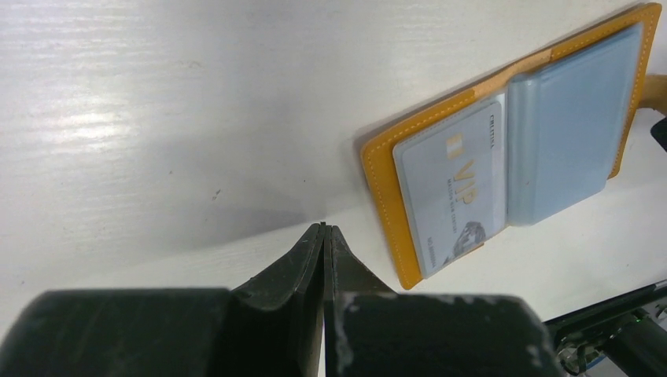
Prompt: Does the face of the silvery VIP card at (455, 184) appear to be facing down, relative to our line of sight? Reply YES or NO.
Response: YES

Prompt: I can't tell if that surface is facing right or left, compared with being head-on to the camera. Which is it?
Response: Right

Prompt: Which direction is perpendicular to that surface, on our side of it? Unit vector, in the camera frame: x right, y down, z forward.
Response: x=0.35, y=0.48, z=-0.80

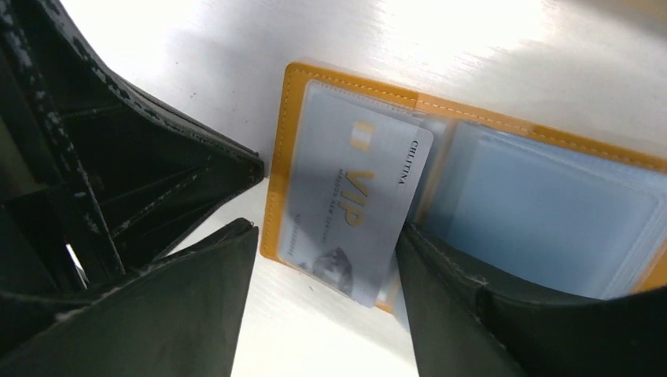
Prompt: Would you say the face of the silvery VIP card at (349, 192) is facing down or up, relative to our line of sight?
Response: Down

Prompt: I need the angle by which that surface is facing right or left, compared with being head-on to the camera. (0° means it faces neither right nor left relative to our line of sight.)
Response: Left by 26 degrees

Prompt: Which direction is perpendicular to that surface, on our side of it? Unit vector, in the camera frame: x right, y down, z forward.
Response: x=-0.46, y=0.25, z=-0.85

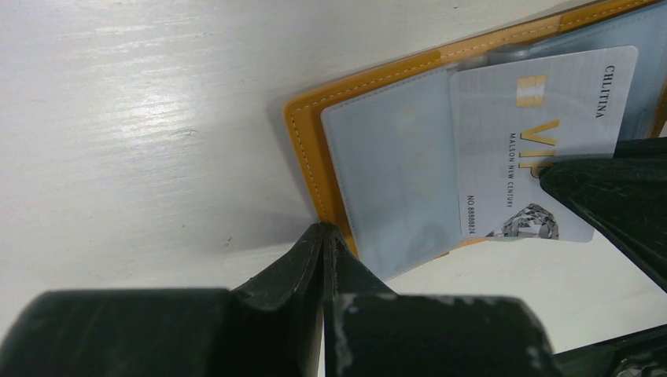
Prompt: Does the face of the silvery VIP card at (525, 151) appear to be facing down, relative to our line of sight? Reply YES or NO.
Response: YES

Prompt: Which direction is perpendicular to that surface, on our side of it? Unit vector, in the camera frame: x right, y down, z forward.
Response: x=-0.21, y=0.56, z=-0.80

